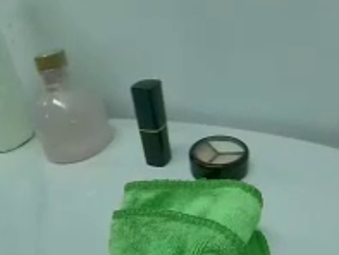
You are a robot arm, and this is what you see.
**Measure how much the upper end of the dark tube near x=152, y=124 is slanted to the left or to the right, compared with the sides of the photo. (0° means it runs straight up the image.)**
10° left

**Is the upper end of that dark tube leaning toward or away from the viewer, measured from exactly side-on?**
Toward

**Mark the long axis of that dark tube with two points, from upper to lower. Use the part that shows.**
x=144, y=80 and x=160, y=167

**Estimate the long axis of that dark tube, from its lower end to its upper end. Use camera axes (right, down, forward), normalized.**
x=-0.13, y=-0.90, z=-0.42

